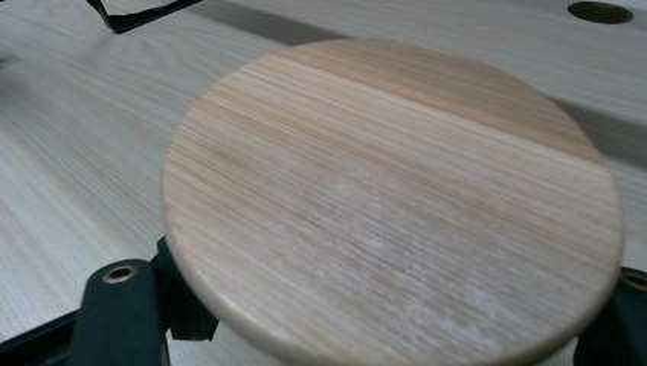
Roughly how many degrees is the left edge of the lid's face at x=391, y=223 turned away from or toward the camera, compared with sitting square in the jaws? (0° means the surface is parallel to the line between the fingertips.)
1 degree away.
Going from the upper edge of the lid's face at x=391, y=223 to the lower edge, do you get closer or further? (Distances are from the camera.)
Closer.
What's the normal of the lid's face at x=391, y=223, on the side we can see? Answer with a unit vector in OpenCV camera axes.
x=0.00, y=-0.61, z=-0.79
